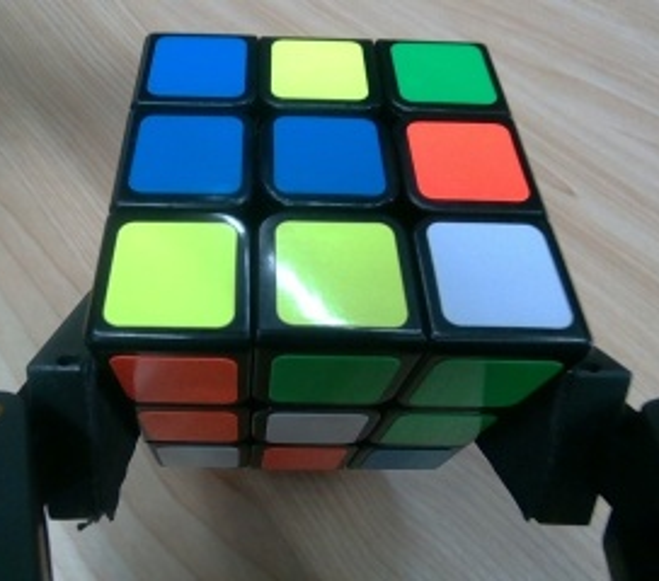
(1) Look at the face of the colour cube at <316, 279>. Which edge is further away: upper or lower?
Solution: The upper edge.
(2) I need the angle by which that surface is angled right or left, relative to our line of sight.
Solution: 9° right.
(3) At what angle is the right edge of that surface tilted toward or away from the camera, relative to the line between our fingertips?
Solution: 1° away from the camera.
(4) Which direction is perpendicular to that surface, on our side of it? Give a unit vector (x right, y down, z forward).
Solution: [0.15, -0.52, -0.84]
